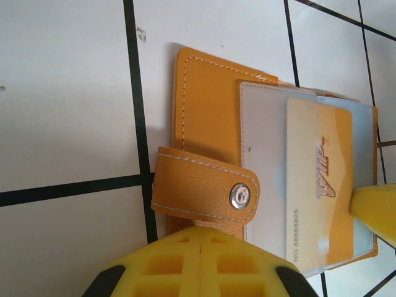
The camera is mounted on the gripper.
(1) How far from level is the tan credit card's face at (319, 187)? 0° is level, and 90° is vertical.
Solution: 5°
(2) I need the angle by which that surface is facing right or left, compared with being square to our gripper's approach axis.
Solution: Right by 33°
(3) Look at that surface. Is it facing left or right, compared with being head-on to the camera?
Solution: Right
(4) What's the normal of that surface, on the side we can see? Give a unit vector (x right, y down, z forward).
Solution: [0.50, -0.02, -0.87]
